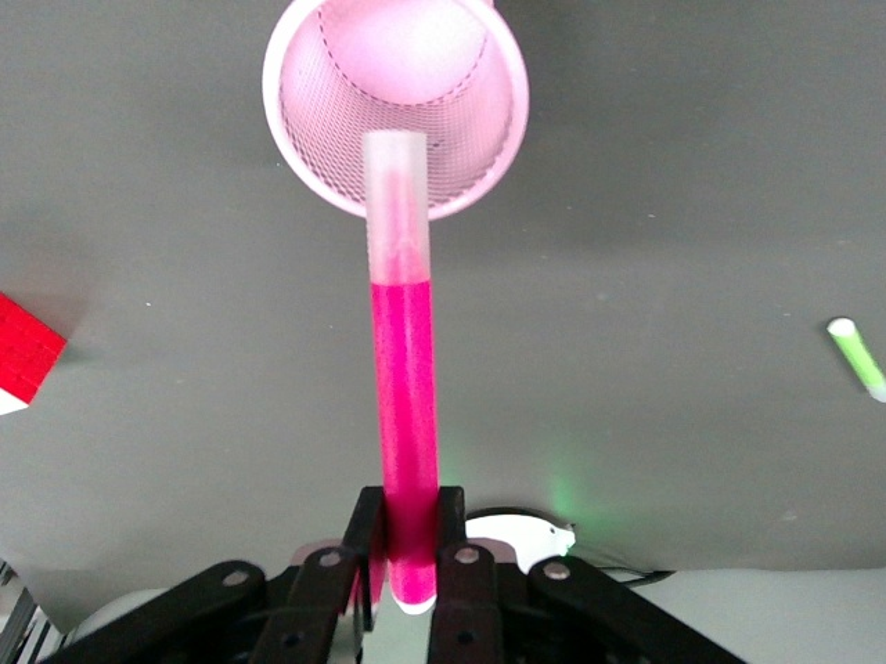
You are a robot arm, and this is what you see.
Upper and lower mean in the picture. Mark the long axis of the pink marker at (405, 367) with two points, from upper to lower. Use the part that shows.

(394, 131) and (417, 613)

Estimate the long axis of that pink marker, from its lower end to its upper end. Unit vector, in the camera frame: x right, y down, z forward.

[-0.03, -0.98, -0.21]

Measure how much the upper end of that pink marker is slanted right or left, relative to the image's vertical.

Left by 3°

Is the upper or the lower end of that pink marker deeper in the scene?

Lower

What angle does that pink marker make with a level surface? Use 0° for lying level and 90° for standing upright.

35°

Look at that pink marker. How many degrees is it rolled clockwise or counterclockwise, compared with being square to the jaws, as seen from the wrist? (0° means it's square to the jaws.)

Counterclockwise by 1°

